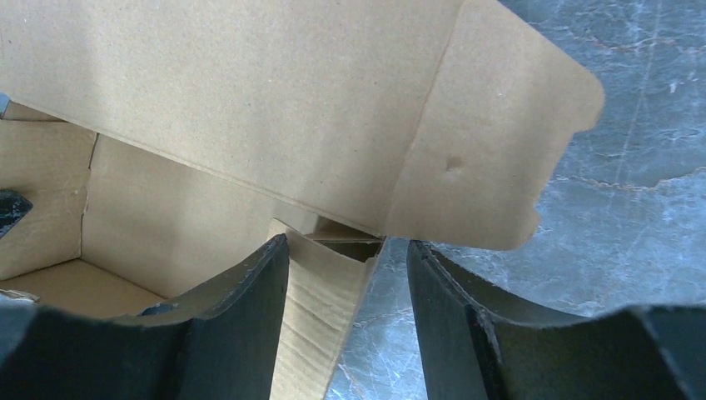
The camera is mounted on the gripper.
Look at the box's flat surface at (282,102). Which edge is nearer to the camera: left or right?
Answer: the right edge
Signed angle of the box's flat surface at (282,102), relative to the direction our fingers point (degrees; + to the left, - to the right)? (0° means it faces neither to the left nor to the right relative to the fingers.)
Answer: 15
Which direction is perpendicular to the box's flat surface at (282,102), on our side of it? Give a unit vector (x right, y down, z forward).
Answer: x=-0.21, y=0.25, z=-0.95
